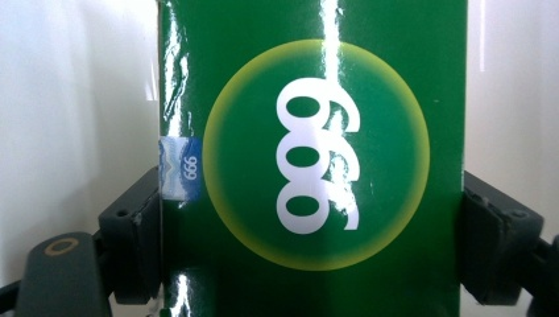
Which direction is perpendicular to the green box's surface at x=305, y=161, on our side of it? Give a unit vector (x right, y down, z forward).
(0.01, 0.05, -1.00)
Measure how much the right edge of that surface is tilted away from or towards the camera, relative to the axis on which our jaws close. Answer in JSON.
{"direction": "none", "degrees": 0}
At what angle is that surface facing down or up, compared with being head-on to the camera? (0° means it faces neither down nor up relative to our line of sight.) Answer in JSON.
{"direction": "down", "degrees": 3}
